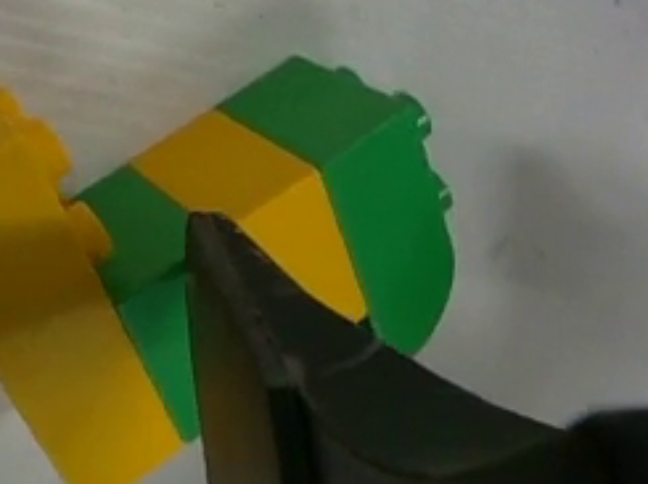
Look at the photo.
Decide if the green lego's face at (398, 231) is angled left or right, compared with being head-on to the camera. Right
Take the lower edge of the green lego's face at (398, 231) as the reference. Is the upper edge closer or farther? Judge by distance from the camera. Closer
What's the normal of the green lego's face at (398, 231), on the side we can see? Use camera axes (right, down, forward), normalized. (0.59, 0.38, -0.71)
